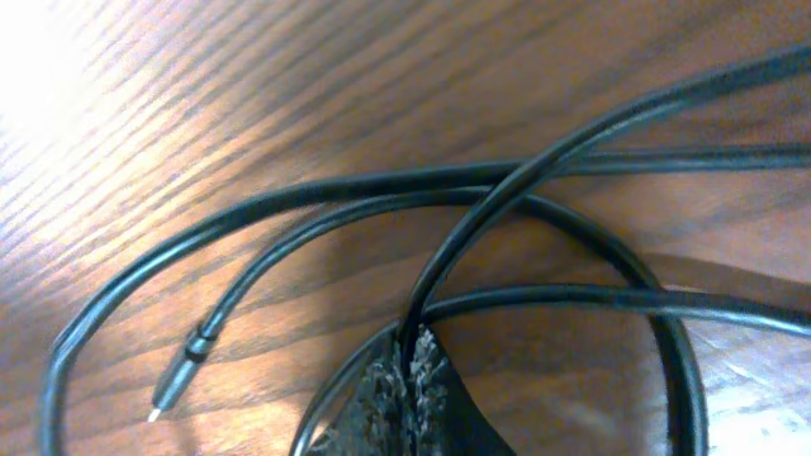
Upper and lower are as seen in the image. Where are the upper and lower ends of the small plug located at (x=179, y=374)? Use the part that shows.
(x=205, y=333) and (x=149, y=420)
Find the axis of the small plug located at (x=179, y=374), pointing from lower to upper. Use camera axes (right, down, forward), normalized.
(0.58, -0.78, -0.24)
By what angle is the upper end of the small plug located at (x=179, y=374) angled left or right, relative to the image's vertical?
33 degrees right.
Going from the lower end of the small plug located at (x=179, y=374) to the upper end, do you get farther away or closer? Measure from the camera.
Closer.
